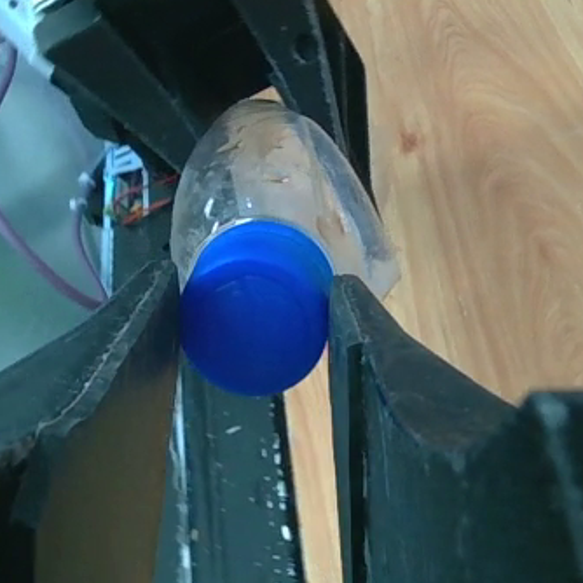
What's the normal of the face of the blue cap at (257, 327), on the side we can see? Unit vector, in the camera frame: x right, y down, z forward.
x=0.00, y=0.27, z=-0.96
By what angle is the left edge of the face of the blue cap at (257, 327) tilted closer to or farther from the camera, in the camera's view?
3 degrees farther from the camera
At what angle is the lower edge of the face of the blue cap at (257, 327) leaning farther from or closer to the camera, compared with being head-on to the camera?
19 degrees farther from the camera
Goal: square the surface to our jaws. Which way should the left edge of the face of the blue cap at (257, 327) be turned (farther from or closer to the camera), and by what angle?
0 degrees
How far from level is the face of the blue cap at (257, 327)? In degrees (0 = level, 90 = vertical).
49 degrees
